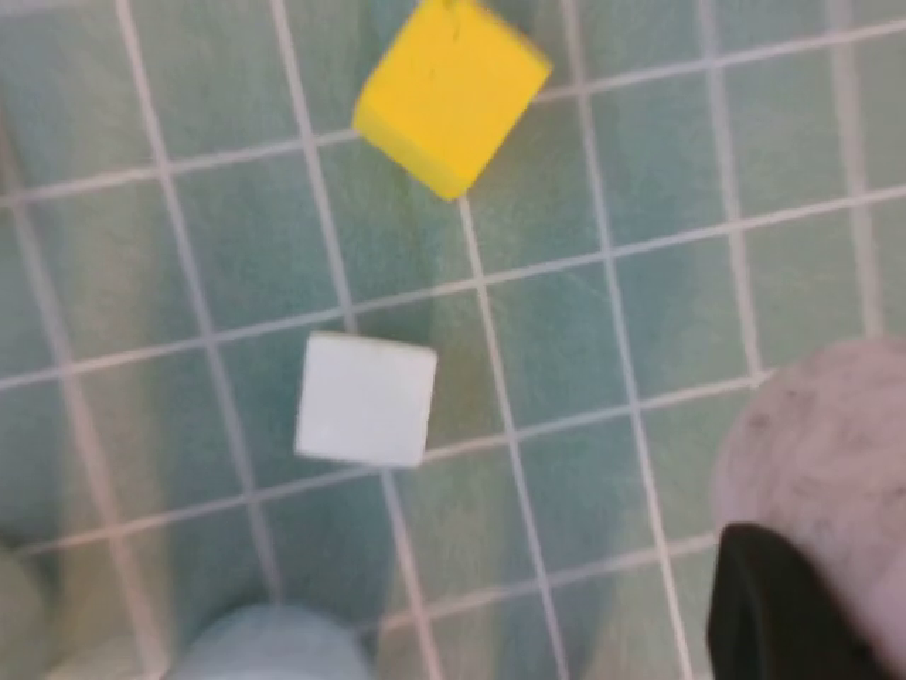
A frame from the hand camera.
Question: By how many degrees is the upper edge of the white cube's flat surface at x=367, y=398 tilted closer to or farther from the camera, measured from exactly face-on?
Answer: 13 degrees closer

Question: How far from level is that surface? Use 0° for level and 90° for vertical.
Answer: 6 degrees

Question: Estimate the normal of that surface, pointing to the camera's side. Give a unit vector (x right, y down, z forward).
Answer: [0.10, 0.17, -0.98]

